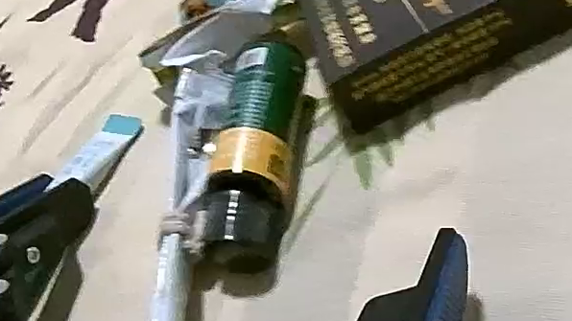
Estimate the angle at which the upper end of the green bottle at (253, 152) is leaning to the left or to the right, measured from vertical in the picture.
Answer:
Right by 9 degrees.
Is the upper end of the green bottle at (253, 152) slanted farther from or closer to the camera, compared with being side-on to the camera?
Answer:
Farther.
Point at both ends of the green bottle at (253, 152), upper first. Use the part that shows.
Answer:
(276, 34) and (238, 270)
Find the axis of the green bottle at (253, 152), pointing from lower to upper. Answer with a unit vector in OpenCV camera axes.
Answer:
x=0.12, y=-0.87, z=0.48
